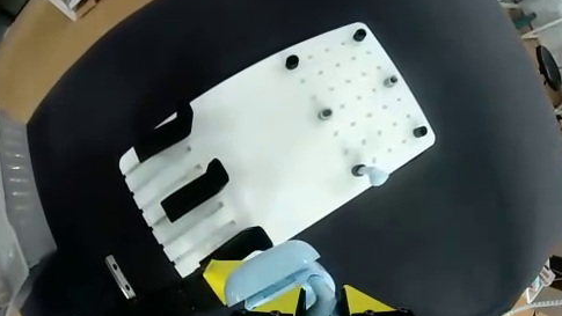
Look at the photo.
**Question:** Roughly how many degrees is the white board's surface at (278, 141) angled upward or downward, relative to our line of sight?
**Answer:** 9 degrees upward

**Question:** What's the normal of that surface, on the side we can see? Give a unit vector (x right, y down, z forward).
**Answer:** x=0.03, y=-0.10, z=-0.99

